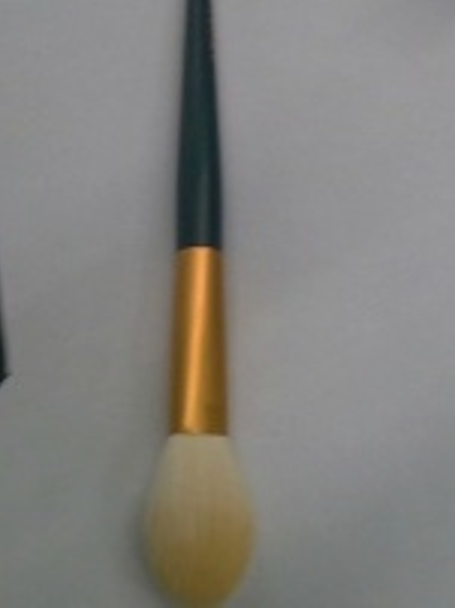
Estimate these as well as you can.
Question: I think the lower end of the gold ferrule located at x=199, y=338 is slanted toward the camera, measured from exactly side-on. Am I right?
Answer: Yes

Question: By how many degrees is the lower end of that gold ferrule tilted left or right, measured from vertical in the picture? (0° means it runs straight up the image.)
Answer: Left by 1°

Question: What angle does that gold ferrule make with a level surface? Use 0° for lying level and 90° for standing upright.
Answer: 1°

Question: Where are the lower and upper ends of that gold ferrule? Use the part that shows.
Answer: x=197, y=432 and x=202, y=248

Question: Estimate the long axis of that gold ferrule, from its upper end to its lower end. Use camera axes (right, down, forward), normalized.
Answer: x=-0.01, y=0.96, z=-0.28

